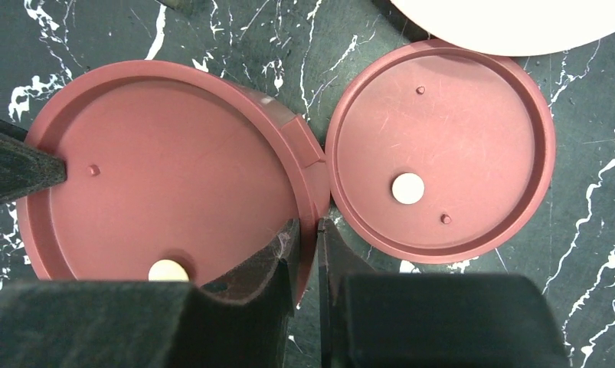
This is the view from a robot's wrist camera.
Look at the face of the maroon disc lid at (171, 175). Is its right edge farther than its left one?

Nope.

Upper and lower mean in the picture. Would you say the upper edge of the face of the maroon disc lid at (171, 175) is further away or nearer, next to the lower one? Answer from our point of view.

Nearer.

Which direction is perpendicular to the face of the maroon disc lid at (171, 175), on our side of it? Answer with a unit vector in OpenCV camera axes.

(-0.19, 0.18, -0.97)

